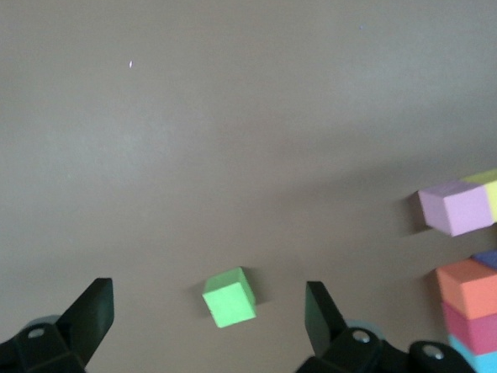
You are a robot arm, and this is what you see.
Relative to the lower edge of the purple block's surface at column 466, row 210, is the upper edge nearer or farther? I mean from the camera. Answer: nearer
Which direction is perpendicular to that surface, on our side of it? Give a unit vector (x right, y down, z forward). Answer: (0.05, 0.14, -0.99)
